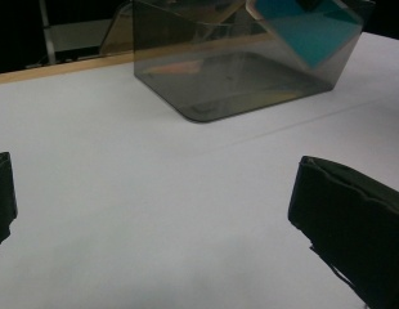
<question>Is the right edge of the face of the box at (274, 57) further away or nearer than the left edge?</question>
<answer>Further away.</answer>
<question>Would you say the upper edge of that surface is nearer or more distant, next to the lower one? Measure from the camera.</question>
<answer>Nearer.</answer>
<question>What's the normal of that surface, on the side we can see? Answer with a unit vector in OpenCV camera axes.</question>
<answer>x=0.56, y=0.57, z=-0.60</answer>
